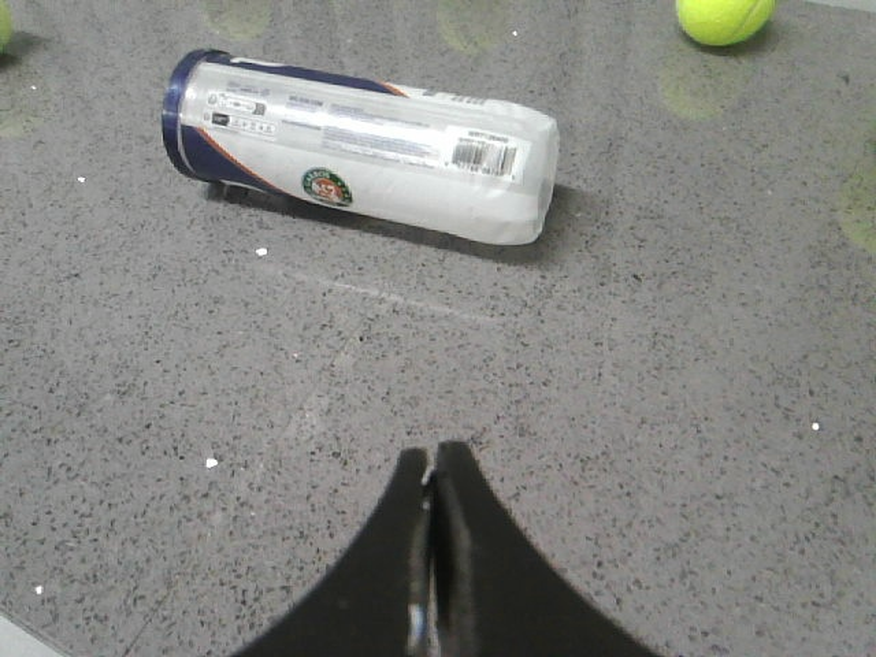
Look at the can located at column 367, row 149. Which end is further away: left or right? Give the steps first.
Ends: right column 553, row 185; left column 162, row 107
Axis, left to right (right, down, forward): [0.95, 0.24, -0.21]
Result: the left end
